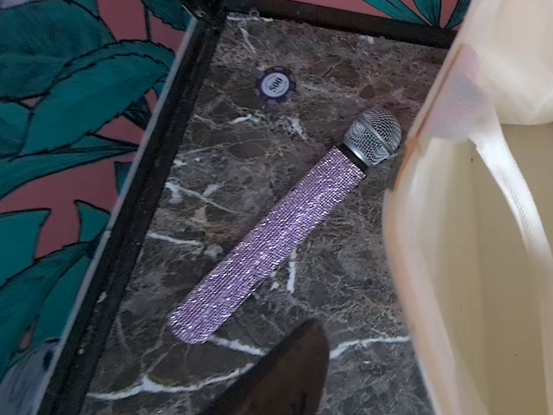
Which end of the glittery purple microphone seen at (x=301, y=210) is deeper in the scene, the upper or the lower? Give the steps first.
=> Ends: upper (x=393, y=116); lower (x=177, y=336)
Axis, lower to upper (right, down, forward): (0.68, -0.72, -0.16)
Result: lower
